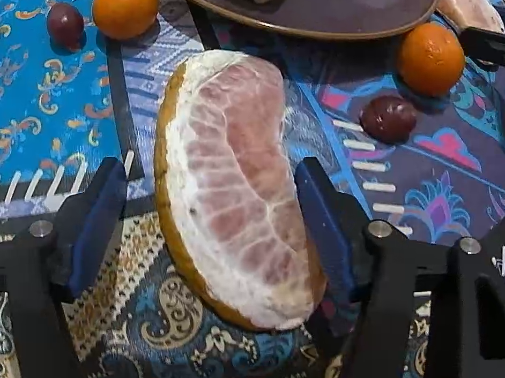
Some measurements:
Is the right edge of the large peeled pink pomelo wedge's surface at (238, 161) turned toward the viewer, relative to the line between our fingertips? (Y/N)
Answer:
N
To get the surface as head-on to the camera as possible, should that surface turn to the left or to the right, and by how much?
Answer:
turn it to the left by 21 degrees
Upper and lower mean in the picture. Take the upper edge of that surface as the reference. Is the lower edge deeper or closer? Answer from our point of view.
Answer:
closer
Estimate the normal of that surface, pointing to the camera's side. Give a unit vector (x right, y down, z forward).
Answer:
(0.37, -0.28, -0.88)
